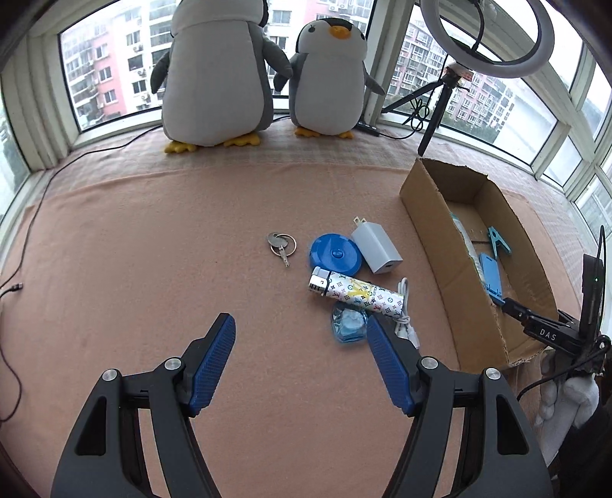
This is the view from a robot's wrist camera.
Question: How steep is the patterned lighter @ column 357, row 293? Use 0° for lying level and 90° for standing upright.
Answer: 6°

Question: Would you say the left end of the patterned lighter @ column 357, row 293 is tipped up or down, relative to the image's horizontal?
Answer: up

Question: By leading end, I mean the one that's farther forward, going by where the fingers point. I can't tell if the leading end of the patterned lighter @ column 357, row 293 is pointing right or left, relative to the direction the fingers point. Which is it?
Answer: left

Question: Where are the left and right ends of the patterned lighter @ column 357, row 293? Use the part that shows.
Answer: column 311, row 277 and column 403, row 309

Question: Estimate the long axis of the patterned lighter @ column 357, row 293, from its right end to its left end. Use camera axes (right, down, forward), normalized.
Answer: x=-0.93, y=-0.31, z=0.20

